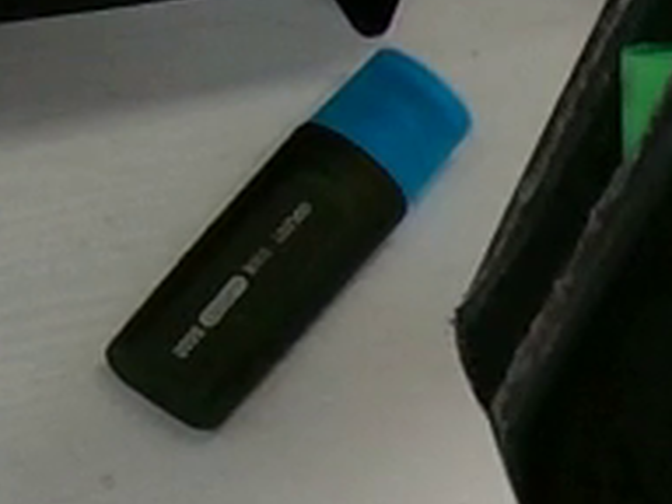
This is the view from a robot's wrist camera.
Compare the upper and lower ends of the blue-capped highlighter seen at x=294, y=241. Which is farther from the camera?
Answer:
upper
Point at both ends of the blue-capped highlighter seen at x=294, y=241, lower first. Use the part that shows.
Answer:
x=151, y=403 and x=440, y=79
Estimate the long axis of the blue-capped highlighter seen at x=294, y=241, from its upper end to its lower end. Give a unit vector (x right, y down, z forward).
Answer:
(-0.55, 0.62, -0.56)
